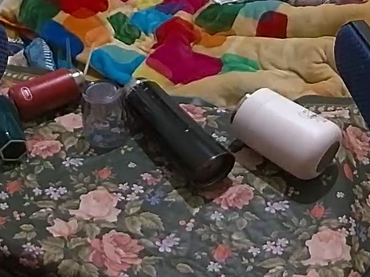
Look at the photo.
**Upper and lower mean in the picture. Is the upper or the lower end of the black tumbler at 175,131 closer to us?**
Lower

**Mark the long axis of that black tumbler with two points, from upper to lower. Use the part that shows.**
131,80 and 220,180

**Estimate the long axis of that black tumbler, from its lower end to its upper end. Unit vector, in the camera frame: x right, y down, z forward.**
(-0.54, -0.62, 0.57)

